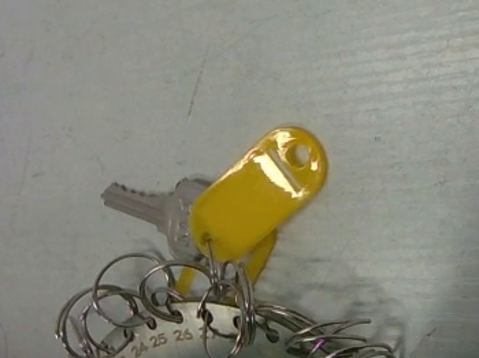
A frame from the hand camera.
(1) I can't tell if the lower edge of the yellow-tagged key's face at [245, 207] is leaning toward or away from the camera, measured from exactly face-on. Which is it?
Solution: away
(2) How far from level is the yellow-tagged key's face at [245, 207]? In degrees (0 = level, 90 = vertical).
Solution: 5°
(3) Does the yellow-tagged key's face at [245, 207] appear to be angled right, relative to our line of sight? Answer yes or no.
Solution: no
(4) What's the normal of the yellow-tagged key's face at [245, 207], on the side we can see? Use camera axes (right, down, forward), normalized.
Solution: [-0.53, 0.26, -0.81]
